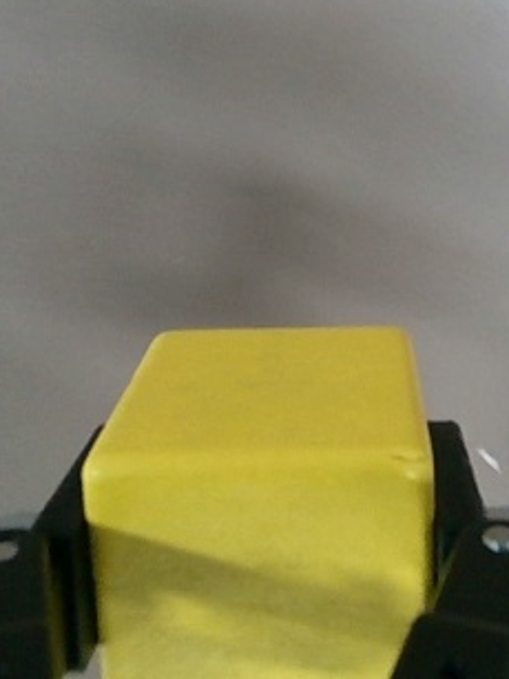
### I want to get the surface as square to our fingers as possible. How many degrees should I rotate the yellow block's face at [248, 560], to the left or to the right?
turn it 1° right

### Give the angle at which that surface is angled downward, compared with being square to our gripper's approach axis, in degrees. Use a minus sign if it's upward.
2

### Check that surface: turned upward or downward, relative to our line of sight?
down

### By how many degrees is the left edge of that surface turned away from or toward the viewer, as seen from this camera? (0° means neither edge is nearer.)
6° away

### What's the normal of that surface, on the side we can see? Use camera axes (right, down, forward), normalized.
[-0.09, 0.36, -0.93]

